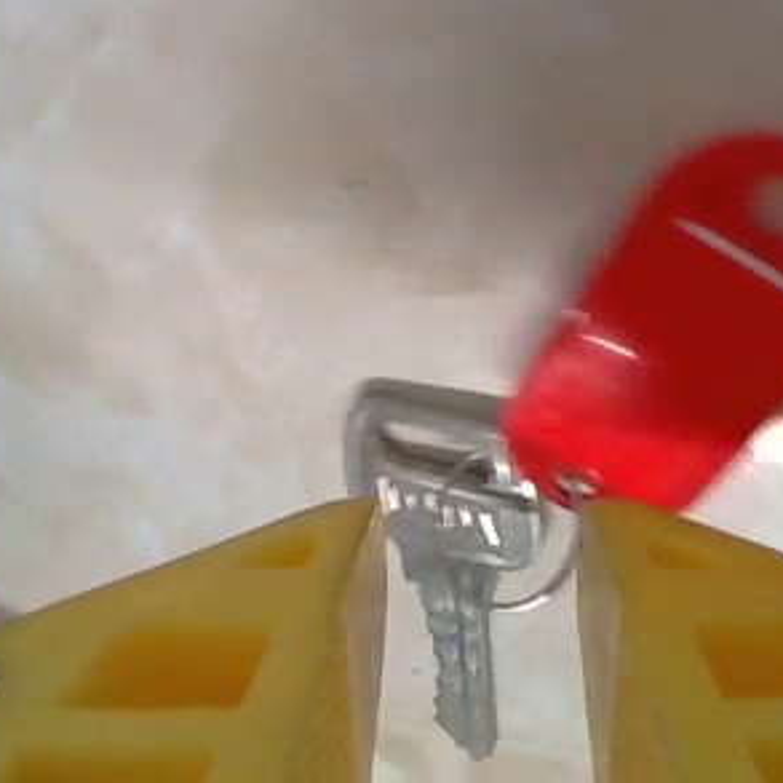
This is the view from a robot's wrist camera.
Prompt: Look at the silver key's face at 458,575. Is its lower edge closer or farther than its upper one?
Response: Farther

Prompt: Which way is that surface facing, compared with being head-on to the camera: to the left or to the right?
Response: Left

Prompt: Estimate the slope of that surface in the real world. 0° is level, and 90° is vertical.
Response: 2°

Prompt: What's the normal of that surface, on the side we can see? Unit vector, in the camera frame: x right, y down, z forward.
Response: (-0.44, 0.55, -0.71)

